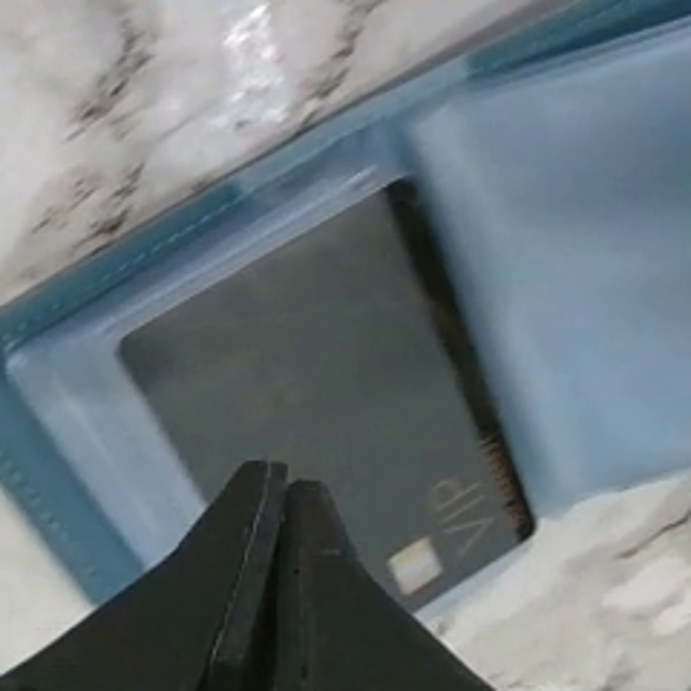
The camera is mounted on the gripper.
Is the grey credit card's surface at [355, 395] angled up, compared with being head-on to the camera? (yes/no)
no

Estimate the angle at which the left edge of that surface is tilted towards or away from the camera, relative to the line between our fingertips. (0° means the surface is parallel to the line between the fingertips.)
22° towards the camera

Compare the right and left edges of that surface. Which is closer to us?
the left edge

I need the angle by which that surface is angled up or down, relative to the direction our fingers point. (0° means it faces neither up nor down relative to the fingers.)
25° up

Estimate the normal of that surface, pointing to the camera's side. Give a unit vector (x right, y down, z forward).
x=0.38, y=0.38, z=-0.84

